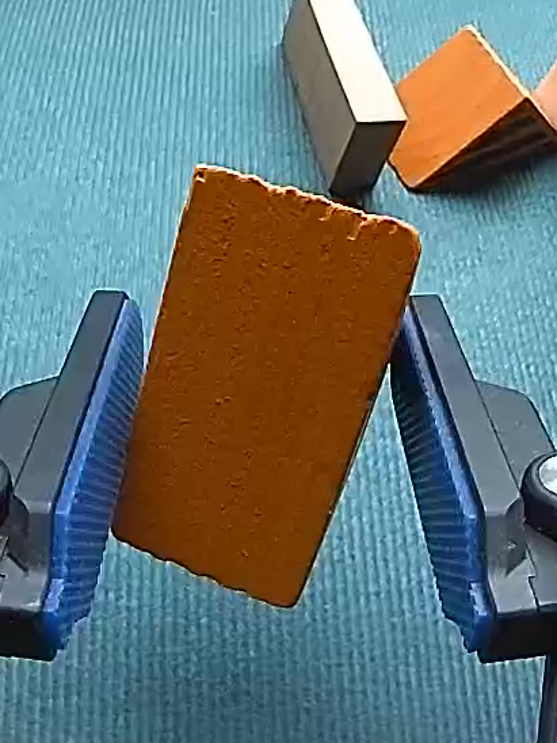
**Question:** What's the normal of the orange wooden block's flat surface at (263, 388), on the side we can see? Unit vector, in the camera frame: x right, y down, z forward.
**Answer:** (-0.18, 0.28, -0.94)

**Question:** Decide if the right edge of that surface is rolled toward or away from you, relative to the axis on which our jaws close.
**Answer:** Toward

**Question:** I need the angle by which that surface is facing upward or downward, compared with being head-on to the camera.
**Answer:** Down by 18°

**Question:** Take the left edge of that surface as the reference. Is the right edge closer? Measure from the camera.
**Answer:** Yes

